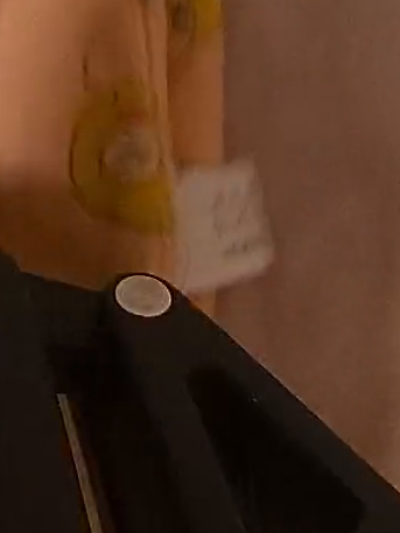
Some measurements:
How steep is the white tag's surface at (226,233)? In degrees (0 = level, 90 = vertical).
4°.
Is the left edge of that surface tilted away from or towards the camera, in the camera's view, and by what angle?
Towards by 4°.
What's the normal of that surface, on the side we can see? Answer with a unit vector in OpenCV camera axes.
(0.03, 0.03, -1.00)
